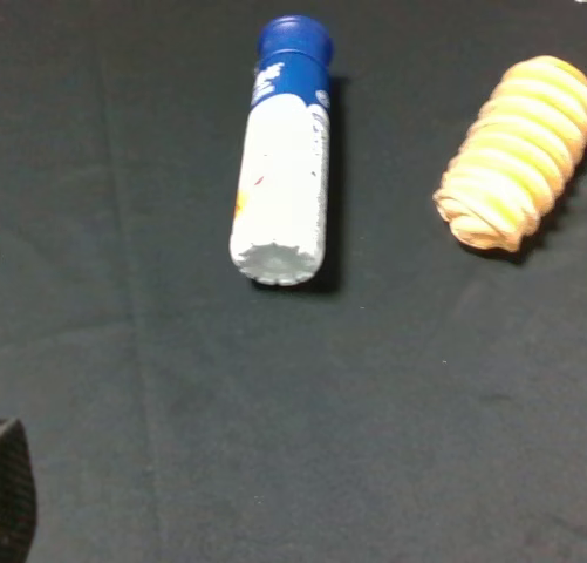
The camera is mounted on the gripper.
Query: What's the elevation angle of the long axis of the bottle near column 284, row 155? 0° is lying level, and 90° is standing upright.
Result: 1 deg
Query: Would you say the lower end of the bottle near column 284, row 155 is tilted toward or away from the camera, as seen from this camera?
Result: toward the camera
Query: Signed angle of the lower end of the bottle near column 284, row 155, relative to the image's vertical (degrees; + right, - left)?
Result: -5
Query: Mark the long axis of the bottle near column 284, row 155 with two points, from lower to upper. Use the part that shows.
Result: column 273, row 285 and column 296, row 15
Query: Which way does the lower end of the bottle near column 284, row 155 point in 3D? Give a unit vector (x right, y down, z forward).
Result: x=-0.06, y=0.85, z=-0.52
